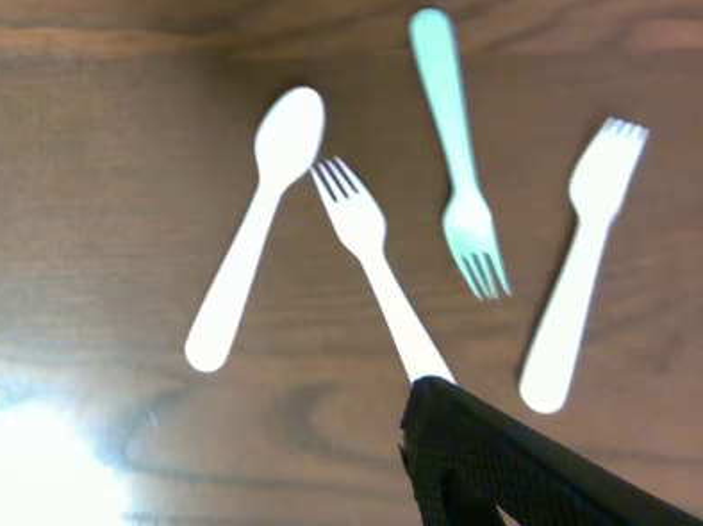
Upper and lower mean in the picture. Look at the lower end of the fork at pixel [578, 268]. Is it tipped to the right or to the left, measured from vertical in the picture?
left
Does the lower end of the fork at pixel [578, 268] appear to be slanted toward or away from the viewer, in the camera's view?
toward
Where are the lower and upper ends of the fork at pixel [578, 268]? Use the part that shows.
[538, 411] and [620, 119]
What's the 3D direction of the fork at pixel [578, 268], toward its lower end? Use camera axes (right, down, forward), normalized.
x=-0.29, y=0.95, z=-0.08
